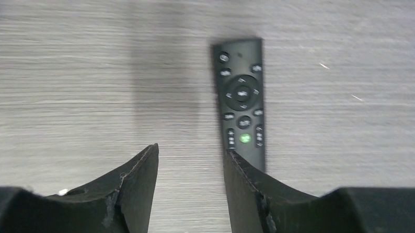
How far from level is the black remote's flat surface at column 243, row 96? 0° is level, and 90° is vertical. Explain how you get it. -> Normal (right, down, forward): (0.12, 0.32, -0.94)
Up: (0.13, 0.33, -0.93)
Result: 1 deg
